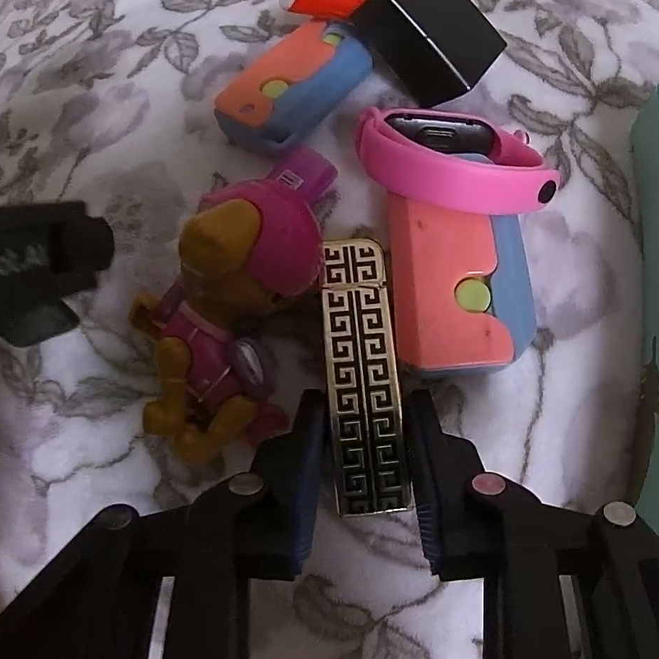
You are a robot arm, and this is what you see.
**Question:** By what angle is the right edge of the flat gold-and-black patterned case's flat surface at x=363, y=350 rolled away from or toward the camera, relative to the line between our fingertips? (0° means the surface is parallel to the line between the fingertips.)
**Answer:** Away from the camera by 2 degrees

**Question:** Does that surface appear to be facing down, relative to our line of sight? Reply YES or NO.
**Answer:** NO

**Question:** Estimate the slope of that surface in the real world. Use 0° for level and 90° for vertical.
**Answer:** 6 degrees

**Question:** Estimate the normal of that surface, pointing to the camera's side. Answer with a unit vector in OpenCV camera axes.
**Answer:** x=-0.03, y=-0.28, z=-0.96

